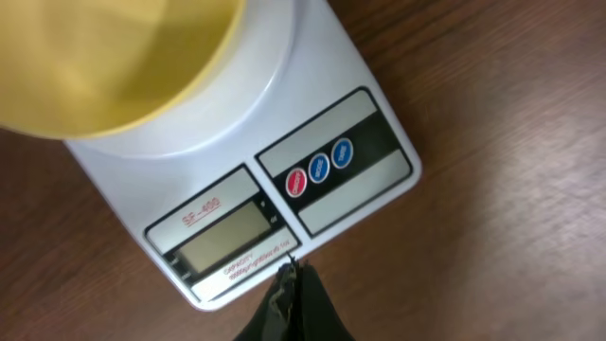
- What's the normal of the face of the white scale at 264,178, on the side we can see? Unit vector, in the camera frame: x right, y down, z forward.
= [0.04, 0.19, -0.98]
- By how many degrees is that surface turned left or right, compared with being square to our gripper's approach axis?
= right by 3°
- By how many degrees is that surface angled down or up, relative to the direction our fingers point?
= up by 15°
